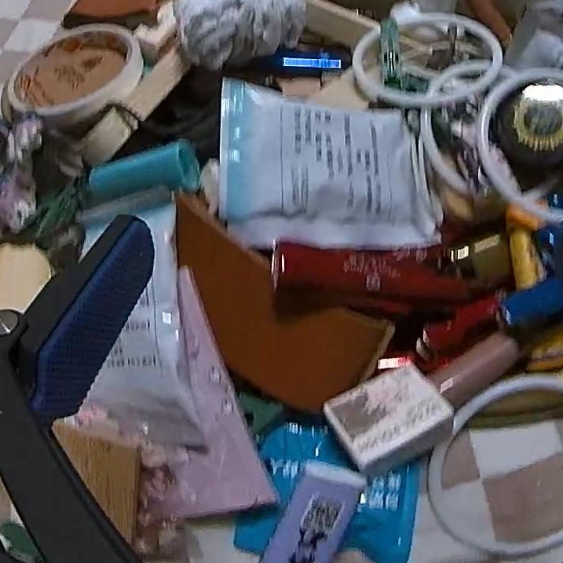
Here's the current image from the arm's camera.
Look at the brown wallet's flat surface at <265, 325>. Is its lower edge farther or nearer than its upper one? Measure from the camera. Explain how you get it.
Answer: Normal (right, down, forward): x=-0.09, y=0.11, z=-0.99
Result: farther
